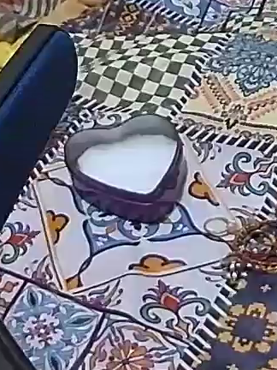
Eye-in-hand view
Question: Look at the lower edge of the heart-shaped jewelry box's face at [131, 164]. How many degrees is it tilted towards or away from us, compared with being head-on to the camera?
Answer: Towards by 42°.

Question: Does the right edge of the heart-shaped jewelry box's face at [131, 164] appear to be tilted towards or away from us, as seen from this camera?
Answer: Towards.

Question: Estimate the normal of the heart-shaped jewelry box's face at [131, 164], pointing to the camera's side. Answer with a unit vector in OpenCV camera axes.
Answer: (-0.20, -0.63, -0.75)

